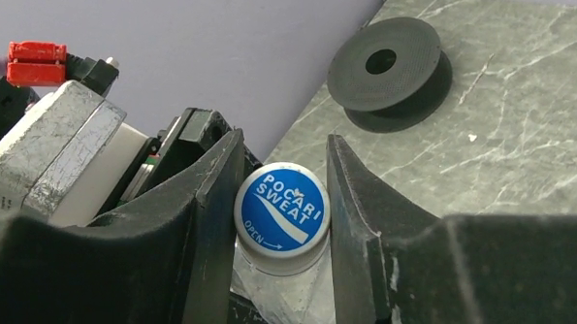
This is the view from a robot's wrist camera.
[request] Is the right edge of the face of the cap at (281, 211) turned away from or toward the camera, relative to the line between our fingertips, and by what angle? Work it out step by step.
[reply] Normal (right, down, forward): (-0.02, -0.30, -0.95)
Line between the fingertips: (1.00, 0.00, -0.04)
Result: Away by 1°.
